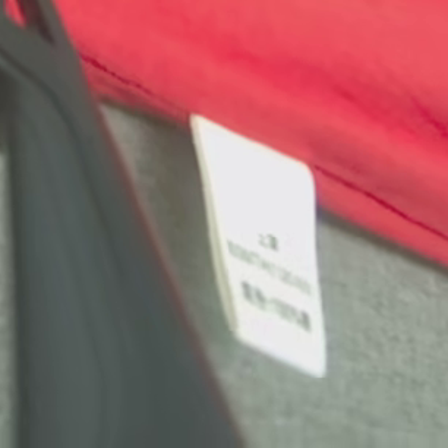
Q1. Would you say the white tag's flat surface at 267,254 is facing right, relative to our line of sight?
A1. Yes

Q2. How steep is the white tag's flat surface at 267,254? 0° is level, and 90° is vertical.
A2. 18 deg

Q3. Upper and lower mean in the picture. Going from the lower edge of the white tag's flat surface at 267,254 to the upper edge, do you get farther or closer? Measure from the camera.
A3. Farther

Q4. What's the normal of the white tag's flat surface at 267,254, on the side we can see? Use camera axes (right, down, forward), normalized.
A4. x=0.72, y=-0.32, z=-0.61

